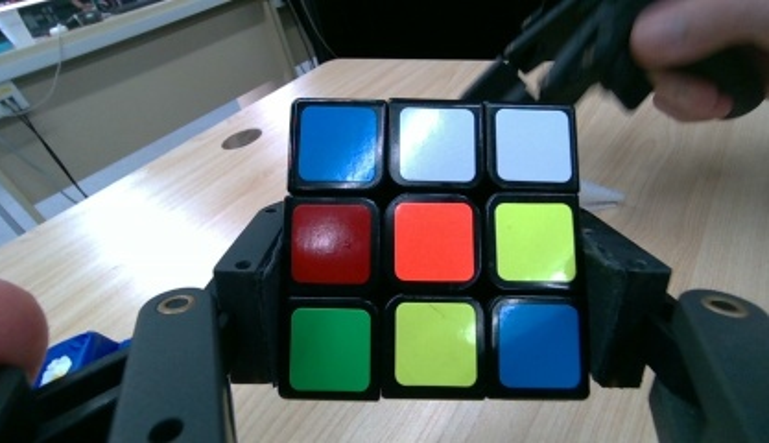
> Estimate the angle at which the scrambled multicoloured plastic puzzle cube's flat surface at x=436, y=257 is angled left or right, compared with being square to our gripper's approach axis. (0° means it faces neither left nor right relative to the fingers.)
left by 2 degrees
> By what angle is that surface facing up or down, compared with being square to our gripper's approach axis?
up by 27 degrees
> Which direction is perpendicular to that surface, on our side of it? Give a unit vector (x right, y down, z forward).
x=-0.01, y=-0.16, z=-0.99
